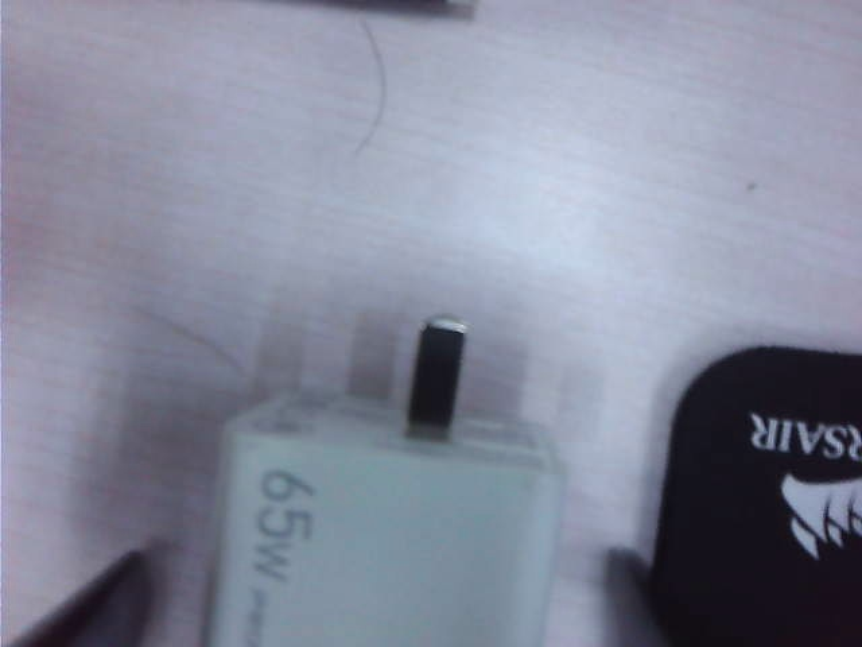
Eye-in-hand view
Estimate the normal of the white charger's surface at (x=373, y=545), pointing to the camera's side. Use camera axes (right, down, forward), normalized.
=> x=-0.02, y=0.04, z=-1.00
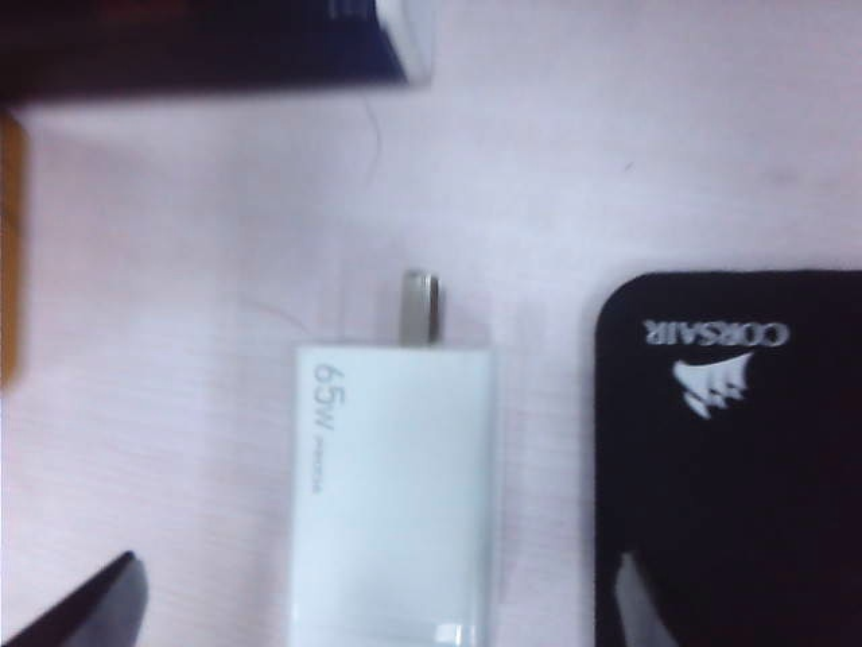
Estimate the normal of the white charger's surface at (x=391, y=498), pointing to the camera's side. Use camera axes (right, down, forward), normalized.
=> x=-0.14, y=0.03, z=-0.99
